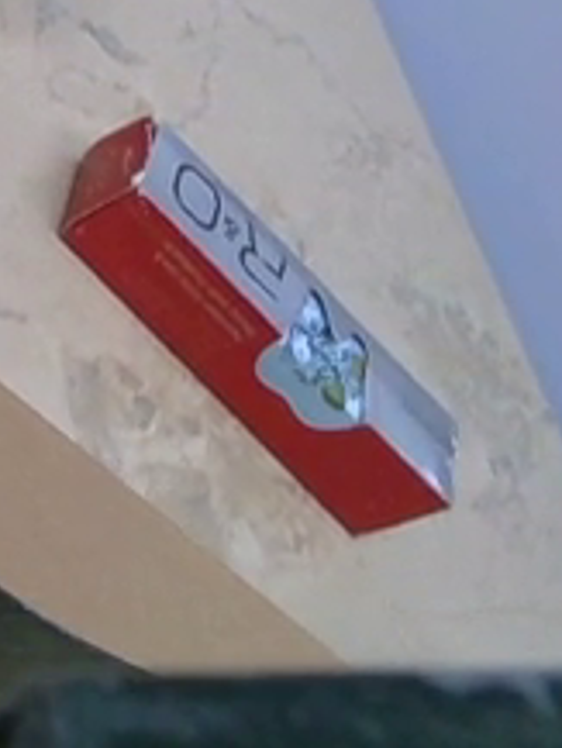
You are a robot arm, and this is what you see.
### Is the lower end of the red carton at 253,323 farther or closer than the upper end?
farther

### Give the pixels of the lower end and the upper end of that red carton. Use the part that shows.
435,514 and 89,151

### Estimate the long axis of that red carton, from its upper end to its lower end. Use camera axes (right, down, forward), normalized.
x=0.57, y=0.64, z=0.51

